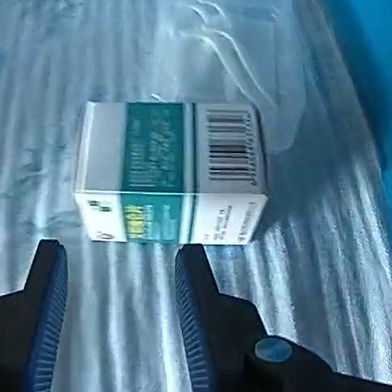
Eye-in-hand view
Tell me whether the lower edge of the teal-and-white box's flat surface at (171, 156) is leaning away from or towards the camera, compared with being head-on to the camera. towards the camera
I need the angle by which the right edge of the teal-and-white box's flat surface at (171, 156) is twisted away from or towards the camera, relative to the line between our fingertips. 6 degrees towards the camera
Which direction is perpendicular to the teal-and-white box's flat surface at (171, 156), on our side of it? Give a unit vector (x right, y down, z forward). x=0.04, y=-0.42, z=-0.90
